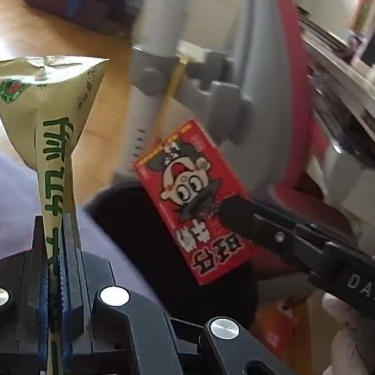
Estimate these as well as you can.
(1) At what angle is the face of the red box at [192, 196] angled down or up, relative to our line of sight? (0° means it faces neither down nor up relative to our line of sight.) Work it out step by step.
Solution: Normal (right, down, forward): (-0.15, -0.02, -0.99)
Result: 0°
